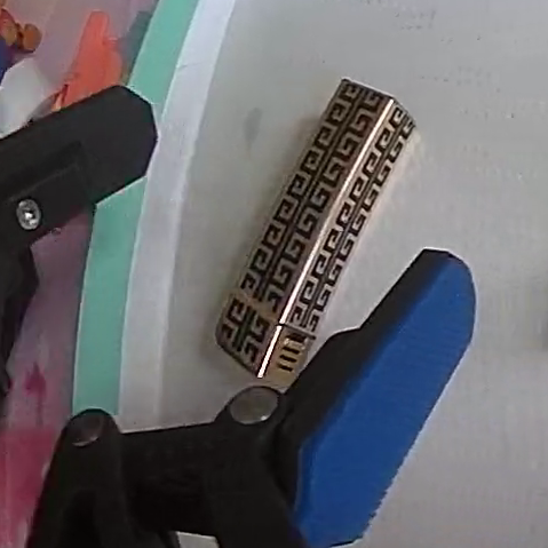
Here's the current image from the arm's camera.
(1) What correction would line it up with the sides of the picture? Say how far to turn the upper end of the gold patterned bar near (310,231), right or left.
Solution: turn it 25 degrees left
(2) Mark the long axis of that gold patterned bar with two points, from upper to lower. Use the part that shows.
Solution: (381,91) and (250,374)
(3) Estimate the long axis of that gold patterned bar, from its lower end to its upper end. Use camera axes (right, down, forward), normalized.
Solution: x=0.45, y=-0.89, z=-0.06
